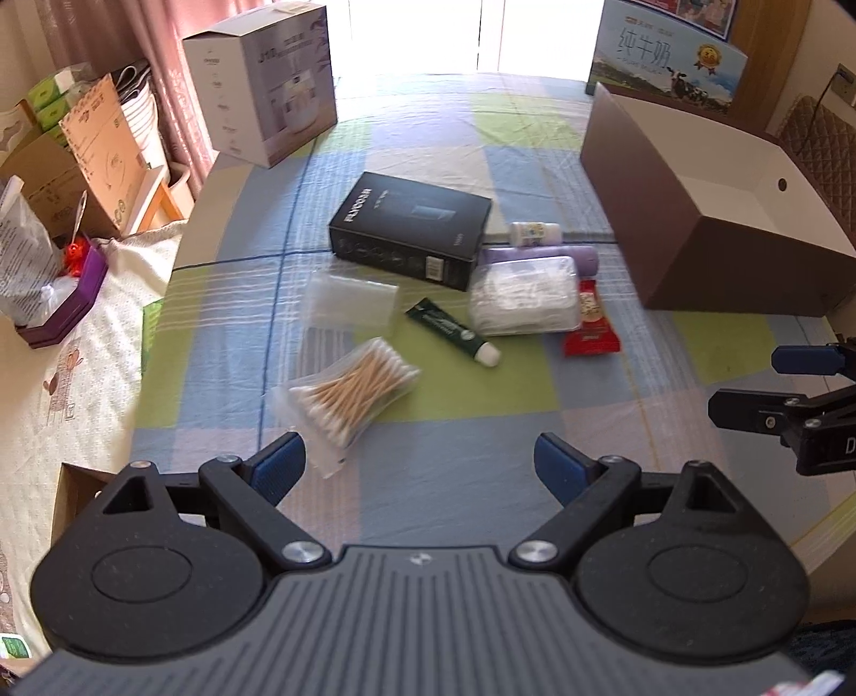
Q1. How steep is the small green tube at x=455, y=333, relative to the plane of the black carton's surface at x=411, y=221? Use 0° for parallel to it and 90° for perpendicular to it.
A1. 10 degrees

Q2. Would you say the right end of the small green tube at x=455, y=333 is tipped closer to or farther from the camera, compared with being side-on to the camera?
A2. Closer

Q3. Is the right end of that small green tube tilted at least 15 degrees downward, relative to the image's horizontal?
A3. Yep

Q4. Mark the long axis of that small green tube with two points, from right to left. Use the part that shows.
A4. x=497, y=364 and x=412, y=302

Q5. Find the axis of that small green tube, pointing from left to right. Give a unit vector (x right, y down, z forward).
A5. (0.70, 0.55, -0.45)

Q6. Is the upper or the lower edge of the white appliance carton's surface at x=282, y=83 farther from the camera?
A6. Lower

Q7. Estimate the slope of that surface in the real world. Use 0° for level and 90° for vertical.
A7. 89 degrees

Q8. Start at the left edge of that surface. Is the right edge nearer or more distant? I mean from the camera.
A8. More distant

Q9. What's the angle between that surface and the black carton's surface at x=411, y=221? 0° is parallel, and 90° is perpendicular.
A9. 89 degrees

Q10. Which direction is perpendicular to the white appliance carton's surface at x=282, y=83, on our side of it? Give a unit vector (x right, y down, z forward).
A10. (0.84, 0.48, -0.24)

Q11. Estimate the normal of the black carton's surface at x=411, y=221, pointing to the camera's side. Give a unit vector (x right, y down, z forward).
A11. (0.02, -0.45, -0.89)

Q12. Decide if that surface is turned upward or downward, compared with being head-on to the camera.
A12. Up

